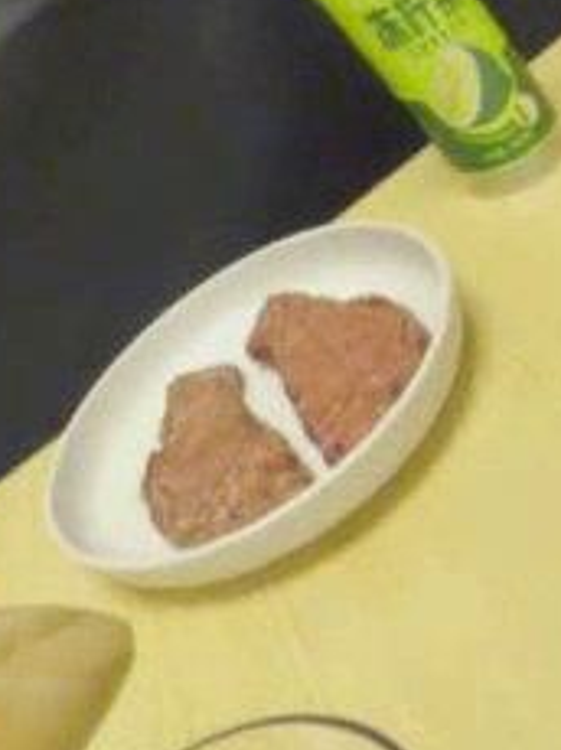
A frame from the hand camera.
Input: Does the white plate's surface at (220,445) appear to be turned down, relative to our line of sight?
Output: no
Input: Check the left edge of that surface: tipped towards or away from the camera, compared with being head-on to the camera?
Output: away from the camera
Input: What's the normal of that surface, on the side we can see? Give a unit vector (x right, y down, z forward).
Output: x=-0.54, y=-0.65, z=-0.54
